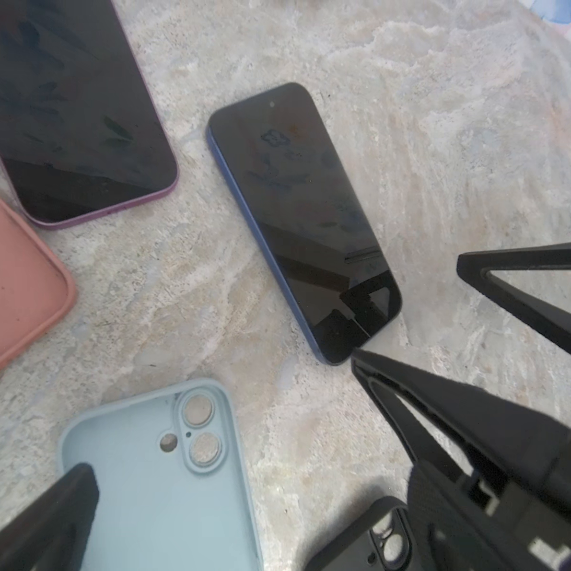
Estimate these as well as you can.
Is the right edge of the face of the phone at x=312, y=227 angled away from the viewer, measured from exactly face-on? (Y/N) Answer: Y
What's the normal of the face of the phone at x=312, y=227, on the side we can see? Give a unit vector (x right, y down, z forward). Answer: [0.47, -0.11, -0.88]
